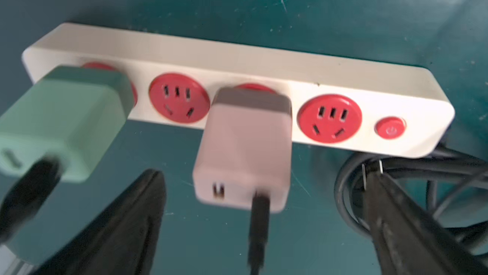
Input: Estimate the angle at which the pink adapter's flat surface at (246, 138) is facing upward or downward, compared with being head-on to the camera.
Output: upward by 27°
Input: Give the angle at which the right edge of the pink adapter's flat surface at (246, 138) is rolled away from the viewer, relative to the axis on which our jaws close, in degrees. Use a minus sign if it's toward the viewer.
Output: 4
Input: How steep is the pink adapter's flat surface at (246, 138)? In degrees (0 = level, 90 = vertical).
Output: 78°
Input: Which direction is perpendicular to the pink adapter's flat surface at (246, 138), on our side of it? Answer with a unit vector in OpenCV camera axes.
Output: (0.00, -0.46, -0.89)
